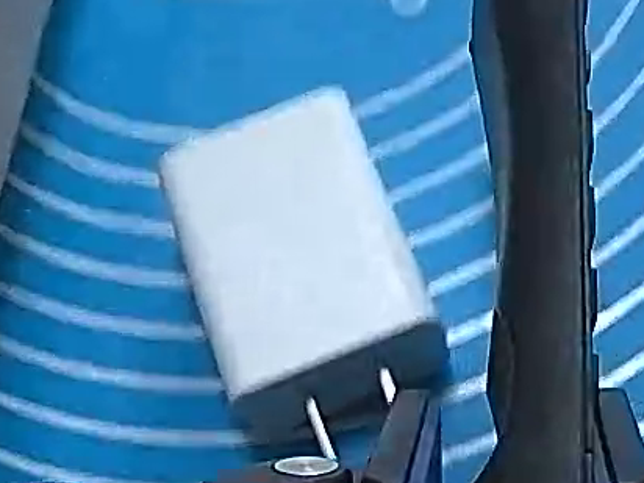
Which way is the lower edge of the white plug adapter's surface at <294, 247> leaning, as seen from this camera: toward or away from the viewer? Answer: toward
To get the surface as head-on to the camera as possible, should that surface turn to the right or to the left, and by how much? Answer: turn it 17° right
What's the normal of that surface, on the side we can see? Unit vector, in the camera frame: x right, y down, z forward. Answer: [-0.23, -0.46, -0.85]
